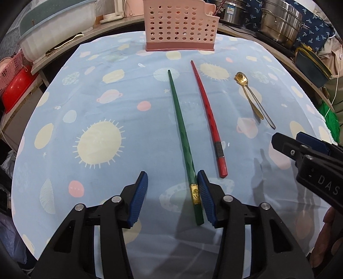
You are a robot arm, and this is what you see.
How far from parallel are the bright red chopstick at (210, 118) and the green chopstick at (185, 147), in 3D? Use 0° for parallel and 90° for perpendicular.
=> 5°
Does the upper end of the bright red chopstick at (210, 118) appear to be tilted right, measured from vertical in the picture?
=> no
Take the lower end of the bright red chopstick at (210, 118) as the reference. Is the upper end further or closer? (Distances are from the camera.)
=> further
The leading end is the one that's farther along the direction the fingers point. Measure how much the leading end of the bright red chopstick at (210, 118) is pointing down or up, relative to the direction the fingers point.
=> up by 43°
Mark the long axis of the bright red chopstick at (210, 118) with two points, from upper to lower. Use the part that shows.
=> (191, 60) and (224, 177)
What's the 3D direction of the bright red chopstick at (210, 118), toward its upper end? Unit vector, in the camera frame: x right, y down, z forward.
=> (-0.04, -0.85, 0.52)
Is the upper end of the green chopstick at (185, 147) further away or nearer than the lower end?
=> further away
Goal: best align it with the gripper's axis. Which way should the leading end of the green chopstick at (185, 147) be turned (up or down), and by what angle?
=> turn it down by 43°
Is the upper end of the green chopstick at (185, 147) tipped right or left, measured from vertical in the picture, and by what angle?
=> left by 12°
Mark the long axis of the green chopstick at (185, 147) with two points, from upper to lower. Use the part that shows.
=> (168, 70) and (200, 225)
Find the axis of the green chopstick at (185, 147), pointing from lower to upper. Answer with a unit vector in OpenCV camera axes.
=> (-0.13, -0.85, 0.52)
